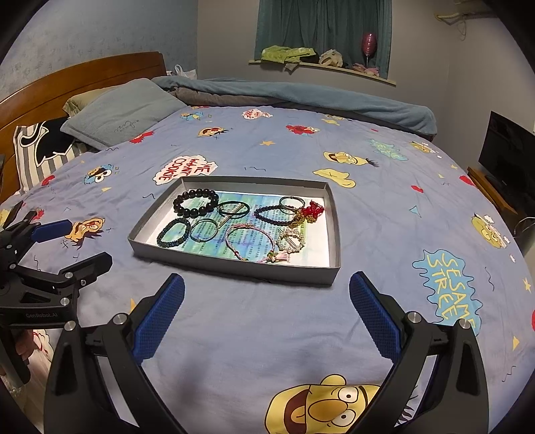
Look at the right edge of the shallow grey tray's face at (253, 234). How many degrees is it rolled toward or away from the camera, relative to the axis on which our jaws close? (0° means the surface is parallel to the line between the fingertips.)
toward by 2 deg
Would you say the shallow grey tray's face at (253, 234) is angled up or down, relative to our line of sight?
up
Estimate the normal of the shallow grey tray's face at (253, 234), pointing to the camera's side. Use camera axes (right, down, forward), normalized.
(-0.02, -0.77, -0.64)
